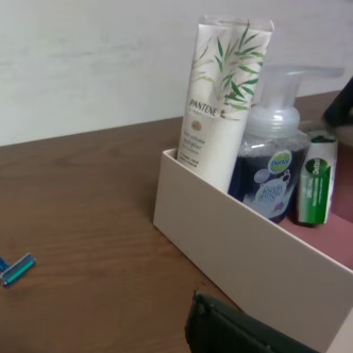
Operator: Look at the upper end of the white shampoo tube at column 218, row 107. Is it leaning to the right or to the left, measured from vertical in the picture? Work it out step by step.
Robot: Ends: upper column 236, row 14; lower column 201, row 188
Result: right
